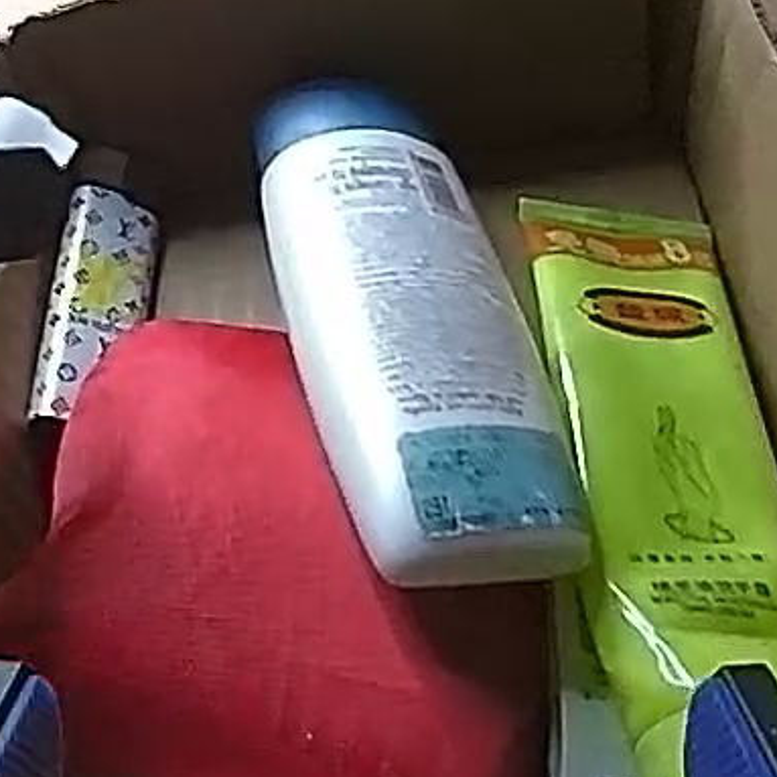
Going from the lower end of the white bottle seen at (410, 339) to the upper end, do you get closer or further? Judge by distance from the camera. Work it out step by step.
Ends: upper (326, 78); lower (492, 601)
Axis, lower to upper (right, down, forward): (-0.20, -0.70, 0.69)
Result: further
